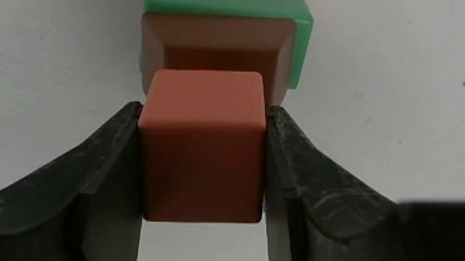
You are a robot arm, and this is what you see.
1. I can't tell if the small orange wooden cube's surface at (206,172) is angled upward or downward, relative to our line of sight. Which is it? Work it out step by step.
Normal (right, down, forward): x=0.02, y=0.45, z=-0.89
Result: downward
